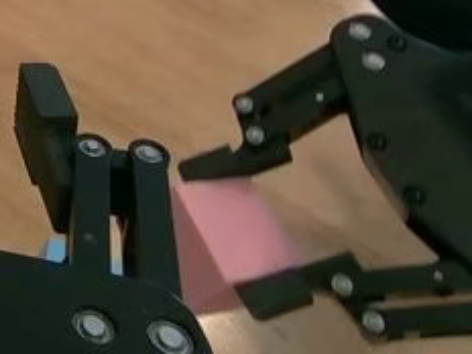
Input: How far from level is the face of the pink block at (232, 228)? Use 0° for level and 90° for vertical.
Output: 3°.
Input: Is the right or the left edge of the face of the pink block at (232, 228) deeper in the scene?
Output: Right.
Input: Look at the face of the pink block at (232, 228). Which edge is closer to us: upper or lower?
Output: Lower.
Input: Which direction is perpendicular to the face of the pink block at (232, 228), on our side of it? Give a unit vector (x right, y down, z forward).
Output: (0.46, -0.50, -0.74)
